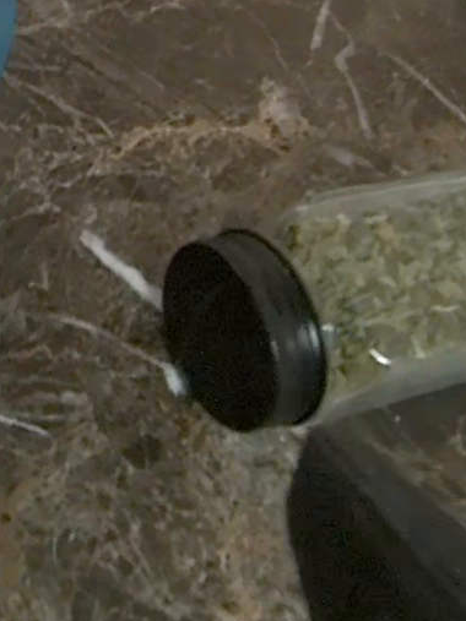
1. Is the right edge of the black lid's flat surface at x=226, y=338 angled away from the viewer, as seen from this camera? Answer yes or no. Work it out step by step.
Normal (right, down, forward): (-0.78, 0.24, -0.57)
Result: No.
